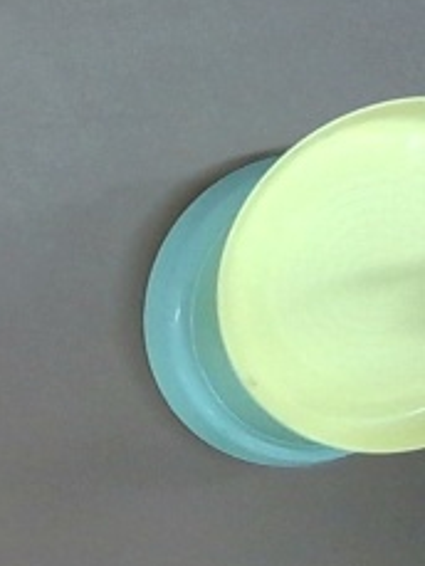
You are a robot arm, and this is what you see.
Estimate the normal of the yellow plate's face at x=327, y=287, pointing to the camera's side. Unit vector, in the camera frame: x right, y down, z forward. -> x=0.45, y=0.00, z=-0.89
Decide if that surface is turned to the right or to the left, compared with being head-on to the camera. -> To the right
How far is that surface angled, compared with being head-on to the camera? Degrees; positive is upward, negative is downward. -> 0
